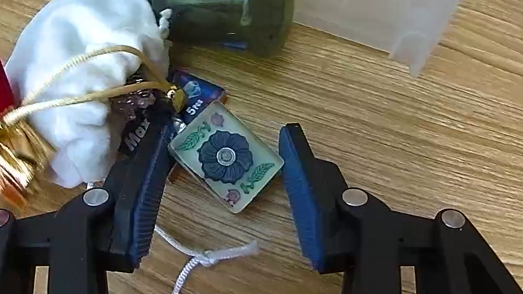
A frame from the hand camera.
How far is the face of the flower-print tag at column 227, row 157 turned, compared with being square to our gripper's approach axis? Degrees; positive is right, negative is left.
-3
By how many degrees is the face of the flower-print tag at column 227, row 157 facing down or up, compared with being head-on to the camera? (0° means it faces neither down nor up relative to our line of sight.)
7° up
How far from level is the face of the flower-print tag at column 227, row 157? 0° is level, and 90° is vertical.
14°
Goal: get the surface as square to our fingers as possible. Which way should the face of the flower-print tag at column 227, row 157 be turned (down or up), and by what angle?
turn it 40° down
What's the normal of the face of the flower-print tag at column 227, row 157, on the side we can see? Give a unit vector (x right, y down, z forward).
x=0.08, y=-0.15, z=-0.99
